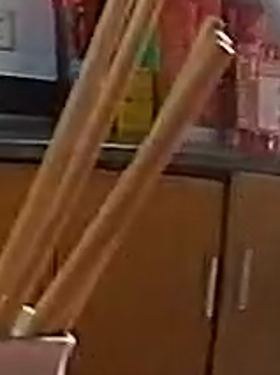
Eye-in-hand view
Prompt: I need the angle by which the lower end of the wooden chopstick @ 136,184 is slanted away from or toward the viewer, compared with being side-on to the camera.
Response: Away by 7°

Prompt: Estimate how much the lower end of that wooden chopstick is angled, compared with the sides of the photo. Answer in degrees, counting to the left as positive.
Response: 31

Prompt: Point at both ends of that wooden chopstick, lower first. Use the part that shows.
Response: 40,335 and 224,31

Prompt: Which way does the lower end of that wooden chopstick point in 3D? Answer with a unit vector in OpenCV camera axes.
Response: [-0.55, 0.82, 0.12]

